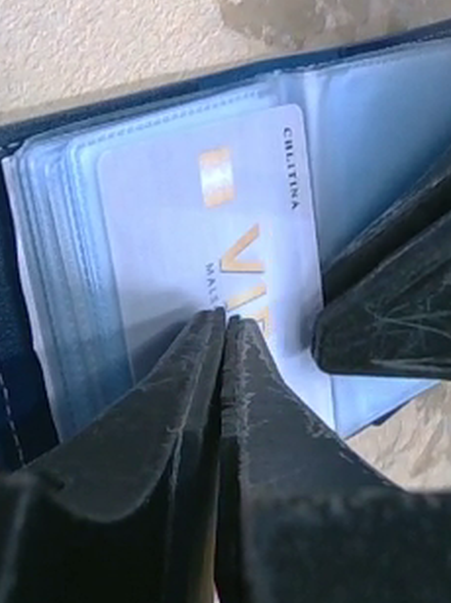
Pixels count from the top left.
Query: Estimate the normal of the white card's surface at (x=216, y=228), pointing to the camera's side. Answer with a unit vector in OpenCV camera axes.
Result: [0.58, 0.21, -0.78]
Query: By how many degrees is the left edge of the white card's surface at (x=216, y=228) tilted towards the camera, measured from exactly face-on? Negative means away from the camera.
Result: 35
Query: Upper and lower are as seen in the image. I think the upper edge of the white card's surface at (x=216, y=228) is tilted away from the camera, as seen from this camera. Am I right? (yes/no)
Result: No.
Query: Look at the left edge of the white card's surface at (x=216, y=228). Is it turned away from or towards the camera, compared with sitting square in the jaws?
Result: Towards.
